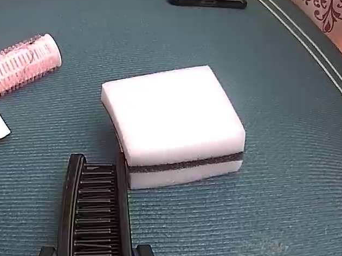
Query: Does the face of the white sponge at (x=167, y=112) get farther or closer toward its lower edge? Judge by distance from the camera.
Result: Closer.
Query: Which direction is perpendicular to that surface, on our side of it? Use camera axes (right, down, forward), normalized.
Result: (-0.05, -0.63, -0.77)
